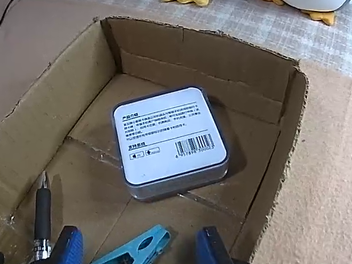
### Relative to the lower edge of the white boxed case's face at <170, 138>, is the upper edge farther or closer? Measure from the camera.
Farther.

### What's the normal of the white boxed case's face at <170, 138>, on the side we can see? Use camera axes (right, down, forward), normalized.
x=-0.08, y=-0.55, z=-0.83

